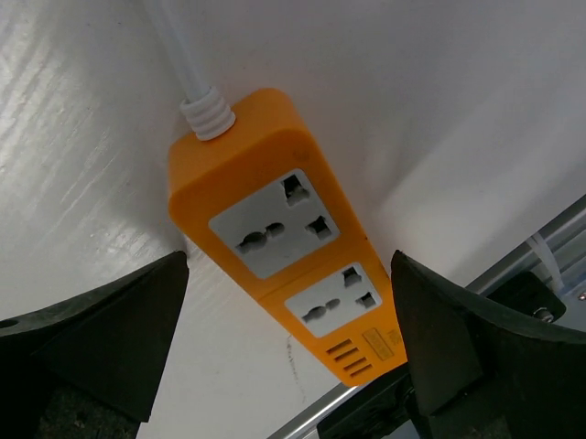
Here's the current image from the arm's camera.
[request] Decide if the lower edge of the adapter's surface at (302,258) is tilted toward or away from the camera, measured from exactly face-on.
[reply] Away
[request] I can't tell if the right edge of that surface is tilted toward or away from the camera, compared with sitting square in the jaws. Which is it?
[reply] Away
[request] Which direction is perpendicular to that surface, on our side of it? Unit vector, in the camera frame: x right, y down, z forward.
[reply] [0.22, 0.58, -0.78]
